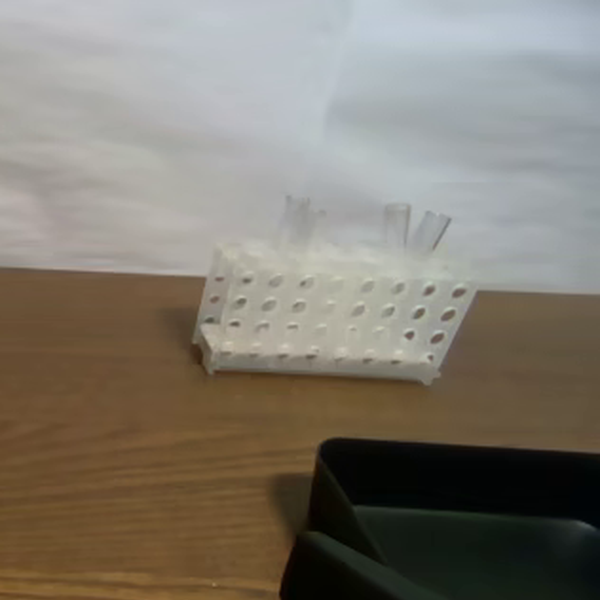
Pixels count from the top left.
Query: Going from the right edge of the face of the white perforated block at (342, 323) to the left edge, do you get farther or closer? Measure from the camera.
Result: closer
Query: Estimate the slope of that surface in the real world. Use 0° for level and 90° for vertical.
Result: 88°
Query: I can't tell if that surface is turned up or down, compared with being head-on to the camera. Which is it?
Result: down
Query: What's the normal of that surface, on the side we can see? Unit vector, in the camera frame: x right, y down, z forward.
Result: [0.39, 0.41, -0.82]
